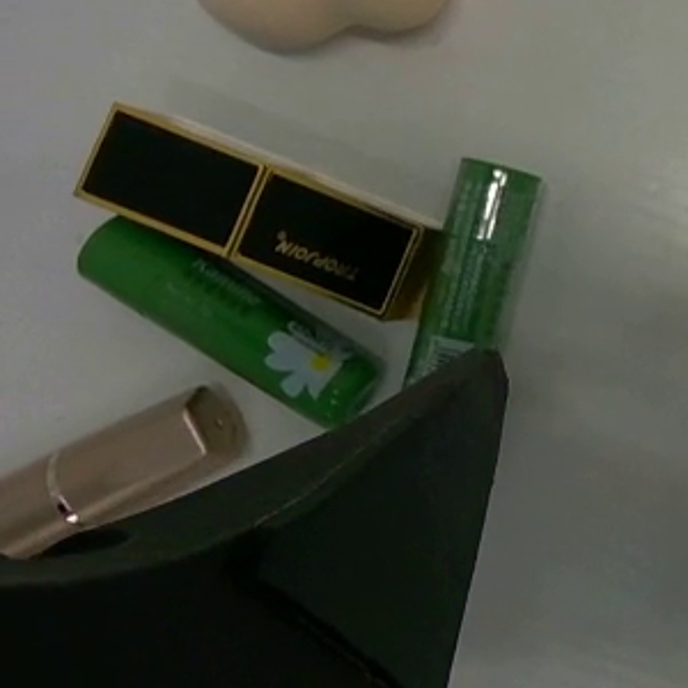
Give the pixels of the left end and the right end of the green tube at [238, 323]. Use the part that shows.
[94, 233] and [367, 404]
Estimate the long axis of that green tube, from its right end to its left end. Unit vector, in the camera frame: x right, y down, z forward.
[-0.79, -0.54, 0.29]
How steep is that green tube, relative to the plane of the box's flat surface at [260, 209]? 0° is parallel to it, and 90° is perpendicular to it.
1°.
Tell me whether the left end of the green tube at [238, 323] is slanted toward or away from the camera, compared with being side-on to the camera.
Away.
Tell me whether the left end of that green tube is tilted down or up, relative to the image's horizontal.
Up.
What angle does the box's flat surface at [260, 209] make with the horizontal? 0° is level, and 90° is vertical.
0°.
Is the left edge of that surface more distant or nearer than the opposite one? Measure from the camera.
More distant.
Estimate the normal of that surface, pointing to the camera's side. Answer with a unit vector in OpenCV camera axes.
[-0.39, 0.05, -0.92]
